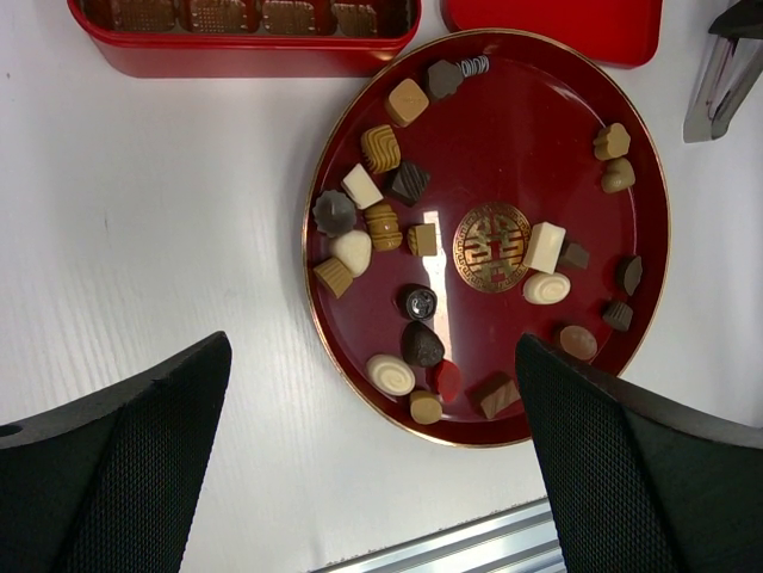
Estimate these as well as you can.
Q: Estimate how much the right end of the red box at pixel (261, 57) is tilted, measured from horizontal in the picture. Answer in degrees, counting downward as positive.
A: 1
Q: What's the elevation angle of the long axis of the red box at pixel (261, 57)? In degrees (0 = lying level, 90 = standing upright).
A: 2 degrees
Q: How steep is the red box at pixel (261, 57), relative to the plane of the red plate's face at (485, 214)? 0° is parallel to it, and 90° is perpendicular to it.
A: 1 degree
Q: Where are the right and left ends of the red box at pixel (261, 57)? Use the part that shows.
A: (418, 59) and (81, 54)
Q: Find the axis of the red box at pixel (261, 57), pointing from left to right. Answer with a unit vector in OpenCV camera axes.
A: x=0.95, y=-0.13, z=0.30
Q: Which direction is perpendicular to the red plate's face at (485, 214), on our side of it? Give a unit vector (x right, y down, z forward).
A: x=0.29, y=0.11, z=-0.95
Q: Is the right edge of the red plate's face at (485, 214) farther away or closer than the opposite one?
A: farther away
